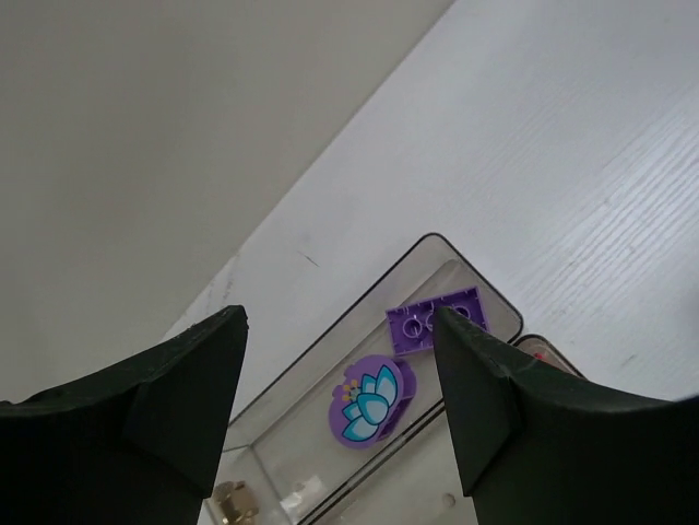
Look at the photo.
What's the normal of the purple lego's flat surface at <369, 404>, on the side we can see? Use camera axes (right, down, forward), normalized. (-0.42, -0.24, -0.88)
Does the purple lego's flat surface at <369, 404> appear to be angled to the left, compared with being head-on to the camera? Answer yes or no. yes
